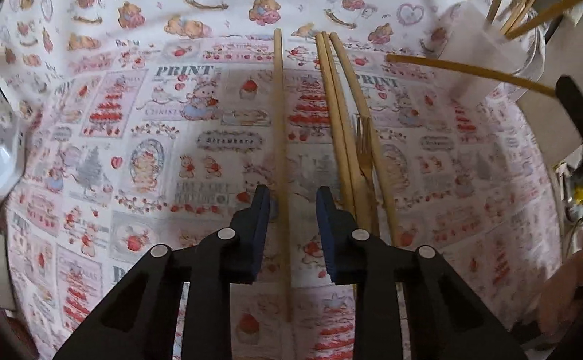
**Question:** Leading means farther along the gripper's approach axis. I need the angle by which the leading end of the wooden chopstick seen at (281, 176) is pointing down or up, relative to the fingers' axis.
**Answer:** up by 45 degrees

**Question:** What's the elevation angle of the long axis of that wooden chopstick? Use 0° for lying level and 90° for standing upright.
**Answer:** 1 degree

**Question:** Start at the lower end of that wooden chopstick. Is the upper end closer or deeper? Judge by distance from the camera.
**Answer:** deeper

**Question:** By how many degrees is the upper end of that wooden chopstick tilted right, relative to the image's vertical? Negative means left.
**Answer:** -2

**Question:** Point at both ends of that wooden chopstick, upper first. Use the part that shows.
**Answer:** (277, 28) and (289, 322)

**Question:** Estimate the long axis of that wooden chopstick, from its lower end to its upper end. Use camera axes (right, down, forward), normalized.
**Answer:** x=-0.05, y=-0.95, z=0.31

